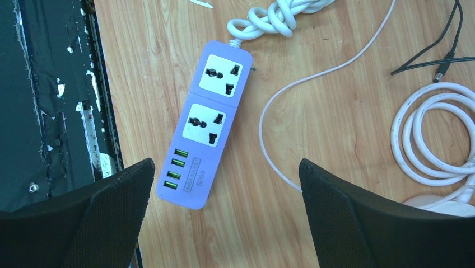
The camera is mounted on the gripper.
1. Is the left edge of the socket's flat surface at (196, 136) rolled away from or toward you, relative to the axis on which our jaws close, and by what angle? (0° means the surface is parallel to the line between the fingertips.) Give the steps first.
Normal (right, down, forward): (0.06, -0.03, -1.00)
Line between the fingertips: (1.00, 0.00, 0.01)
Result: 3 degrees toward me
